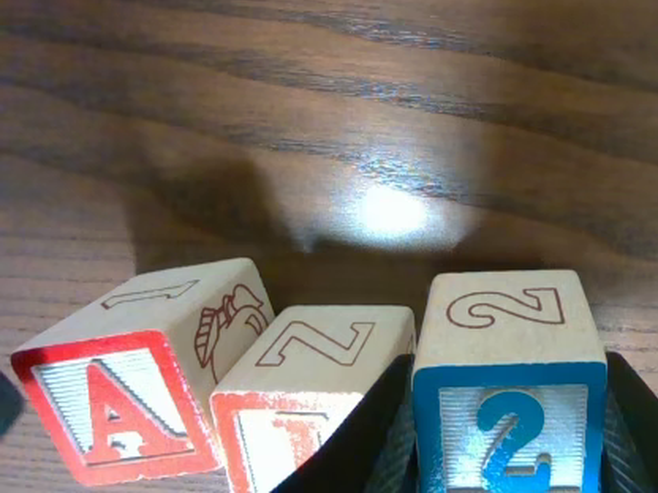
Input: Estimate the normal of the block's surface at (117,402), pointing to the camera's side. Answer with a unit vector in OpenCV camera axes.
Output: [-0.34, 0.37, -0.87]
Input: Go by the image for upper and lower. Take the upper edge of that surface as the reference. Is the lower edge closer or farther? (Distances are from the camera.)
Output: Farther
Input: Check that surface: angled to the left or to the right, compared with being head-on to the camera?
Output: Left
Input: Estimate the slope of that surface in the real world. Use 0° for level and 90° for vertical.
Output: 0 deg
